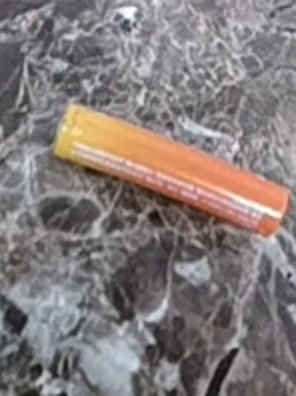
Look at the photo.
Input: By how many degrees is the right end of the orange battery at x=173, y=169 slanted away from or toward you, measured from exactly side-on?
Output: away by 7 deg
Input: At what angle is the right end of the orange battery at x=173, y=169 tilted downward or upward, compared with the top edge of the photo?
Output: down by 23 deg
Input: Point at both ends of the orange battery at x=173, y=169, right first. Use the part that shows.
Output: x=283, y=219 and x=61, y=126
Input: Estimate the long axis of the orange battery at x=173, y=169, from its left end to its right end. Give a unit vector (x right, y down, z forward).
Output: x=0.92, y=0.37, z=0.11
